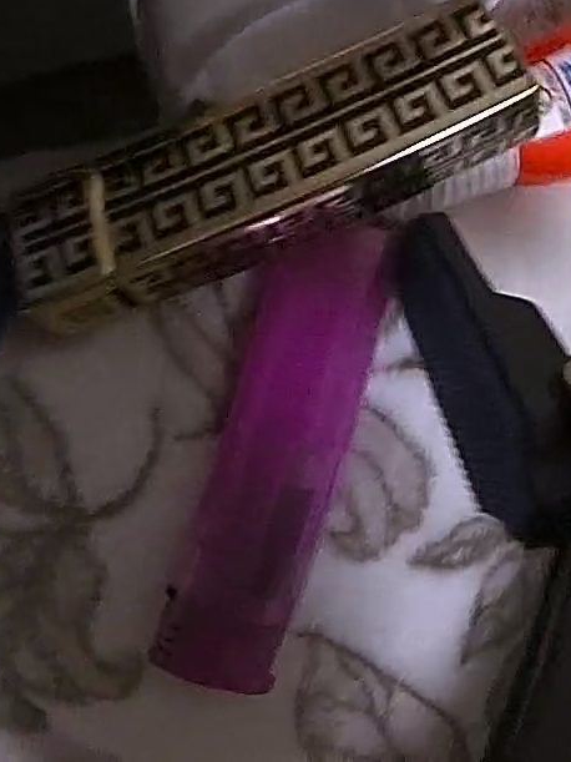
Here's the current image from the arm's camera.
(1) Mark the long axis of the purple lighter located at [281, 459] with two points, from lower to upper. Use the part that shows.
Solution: [208, 687] and [341, 221]
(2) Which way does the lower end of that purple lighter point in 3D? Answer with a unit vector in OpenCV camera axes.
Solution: [-0.24, 0.97, 0.01]
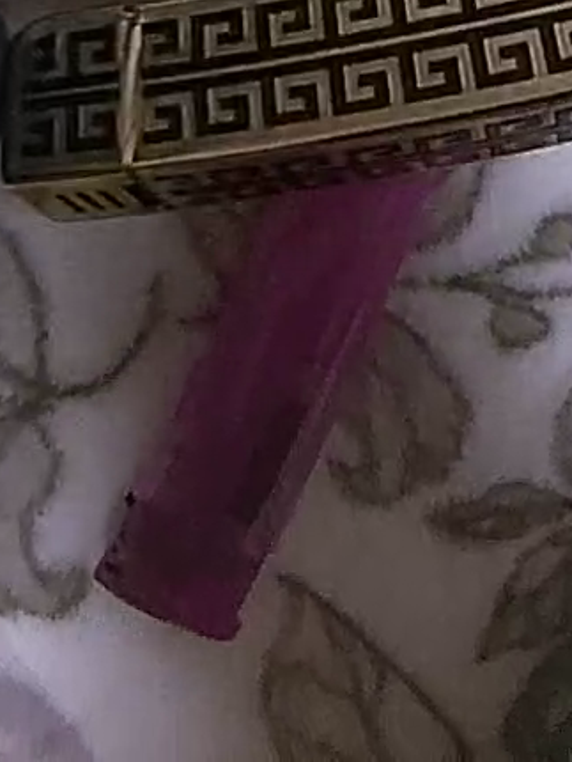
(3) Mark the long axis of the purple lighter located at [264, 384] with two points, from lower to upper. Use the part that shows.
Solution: [152, 615] and [370, 145]
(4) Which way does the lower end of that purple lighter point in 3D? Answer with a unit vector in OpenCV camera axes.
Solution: [-0.40, 0.92, 0.06]
